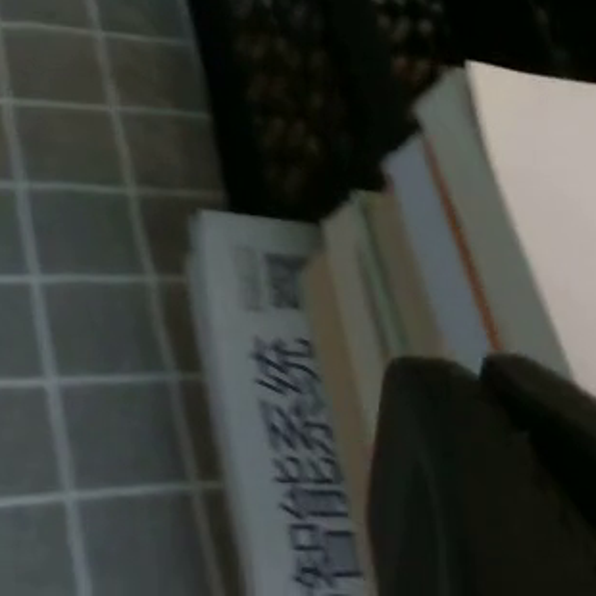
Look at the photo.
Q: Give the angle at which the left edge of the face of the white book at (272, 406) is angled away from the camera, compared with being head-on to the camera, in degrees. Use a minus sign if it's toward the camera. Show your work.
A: Normal (right, down, forward): x=0.51, y=-0.42, z=-0.75
Result: -32
